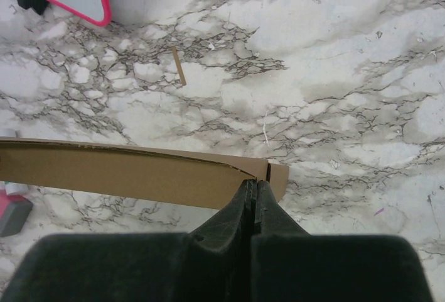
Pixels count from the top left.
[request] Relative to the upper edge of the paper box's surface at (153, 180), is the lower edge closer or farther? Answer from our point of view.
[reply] farther
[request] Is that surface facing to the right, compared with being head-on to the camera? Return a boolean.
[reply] false
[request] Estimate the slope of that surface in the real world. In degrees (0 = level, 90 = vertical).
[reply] 12°
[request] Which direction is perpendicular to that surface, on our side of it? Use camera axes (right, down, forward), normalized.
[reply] (-0.33, 0.14, -0.93)
